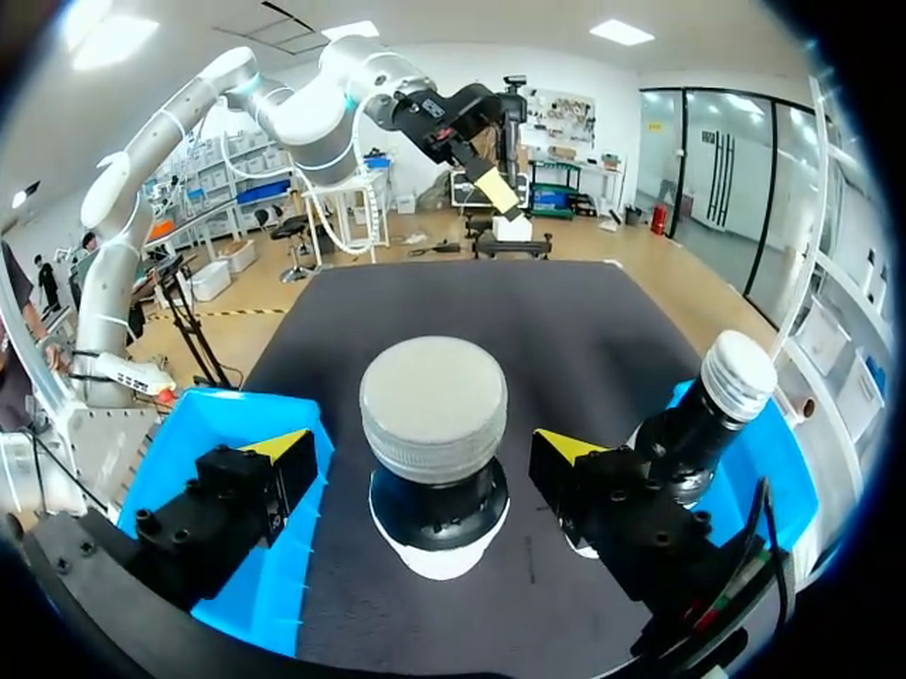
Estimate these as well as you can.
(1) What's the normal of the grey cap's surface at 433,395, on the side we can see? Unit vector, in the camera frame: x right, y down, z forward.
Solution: [-0.02, -0.70, -0.71]
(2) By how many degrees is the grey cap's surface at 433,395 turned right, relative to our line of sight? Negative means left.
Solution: -4
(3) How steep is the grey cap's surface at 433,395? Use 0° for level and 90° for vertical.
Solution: 7°.
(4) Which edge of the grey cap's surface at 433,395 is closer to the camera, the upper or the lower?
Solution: Lower.
